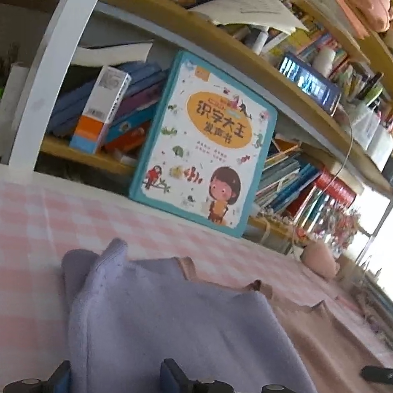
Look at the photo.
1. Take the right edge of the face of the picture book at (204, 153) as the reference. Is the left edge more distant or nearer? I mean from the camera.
nearer
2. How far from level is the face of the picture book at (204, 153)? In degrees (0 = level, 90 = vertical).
72°
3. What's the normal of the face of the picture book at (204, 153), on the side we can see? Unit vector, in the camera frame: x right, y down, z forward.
[0.53, 0.09, -0.84]
